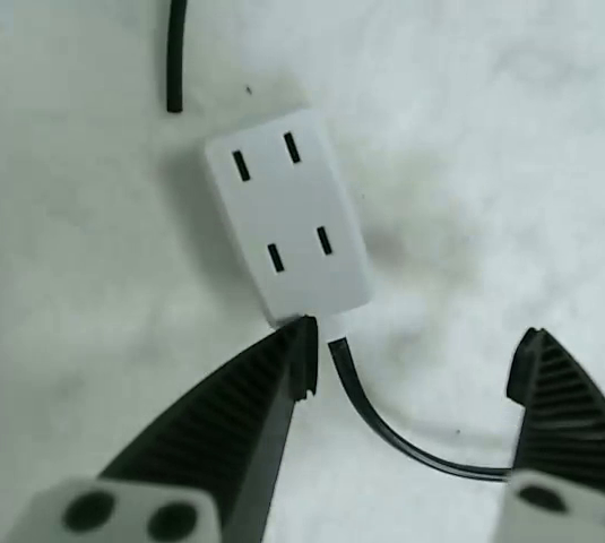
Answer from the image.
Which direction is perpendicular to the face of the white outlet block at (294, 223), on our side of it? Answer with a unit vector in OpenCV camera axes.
(-0.06, 0.18, -0.98)
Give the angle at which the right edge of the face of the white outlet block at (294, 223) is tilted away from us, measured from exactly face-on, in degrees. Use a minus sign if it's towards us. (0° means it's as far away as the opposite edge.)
-5
